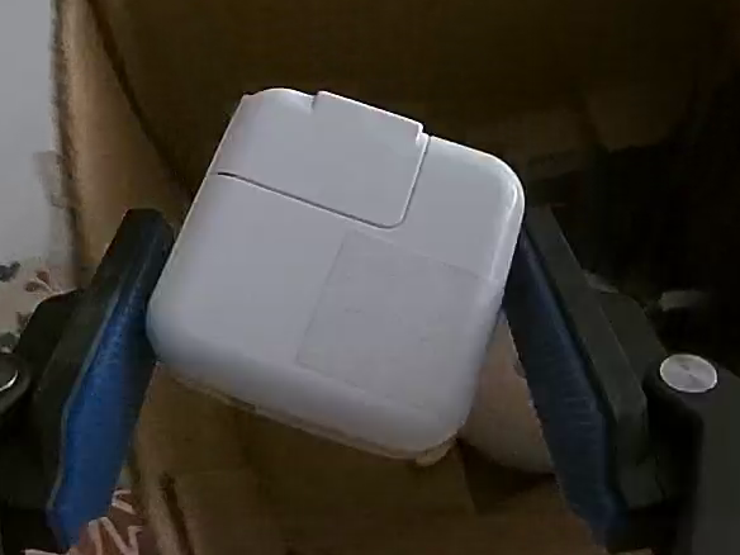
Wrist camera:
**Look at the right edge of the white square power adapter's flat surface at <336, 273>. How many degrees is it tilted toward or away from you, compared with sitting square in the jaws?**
Away by 2 degrees

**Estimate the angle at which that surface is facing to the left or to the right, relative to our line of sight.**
Right by 3 degrees

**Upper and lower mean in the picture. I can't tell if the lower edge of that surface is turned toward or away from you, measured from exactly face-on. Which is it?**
Toward

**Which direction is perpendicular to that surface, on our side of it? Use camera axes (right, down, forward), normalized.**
[0.10, -0.25, -0.96]

